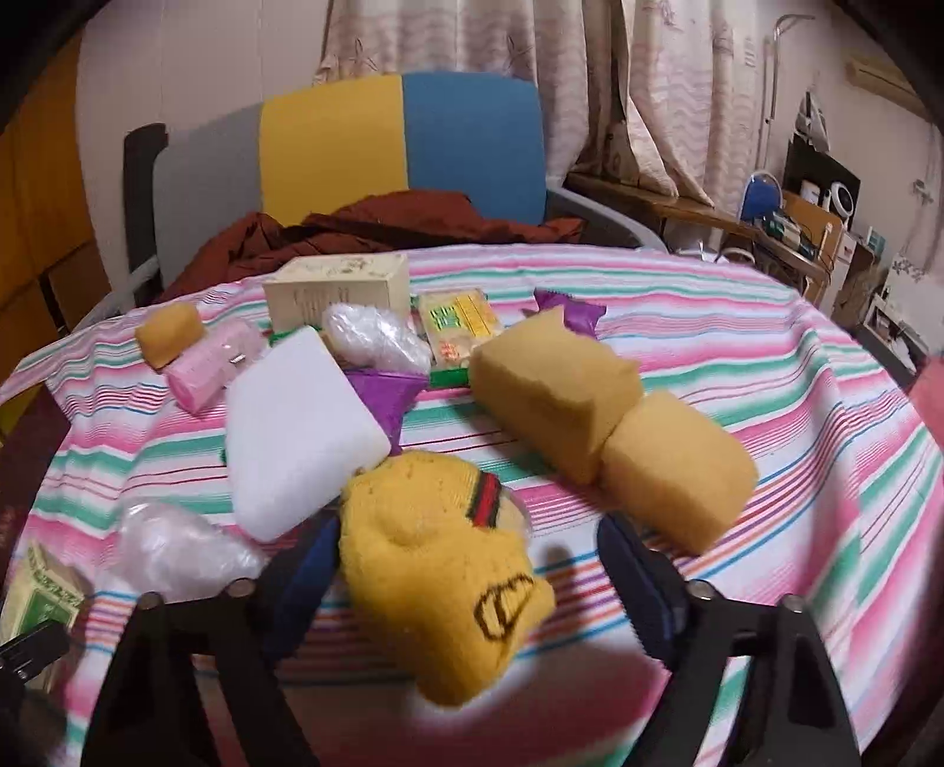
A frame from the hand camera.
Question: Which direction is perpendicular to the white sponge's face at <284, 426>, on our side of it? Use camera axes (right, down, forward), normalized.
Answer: x=-0.11, y=-0.65, z=-0.75

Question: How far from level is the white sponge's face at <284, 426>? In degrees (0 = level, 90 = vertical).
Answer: 13 degrees

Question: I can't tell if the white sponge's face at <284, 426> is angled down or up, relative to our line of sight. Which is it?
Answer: up

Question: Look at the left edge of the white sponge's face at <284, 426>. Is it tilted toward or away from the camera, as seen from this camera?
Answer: away

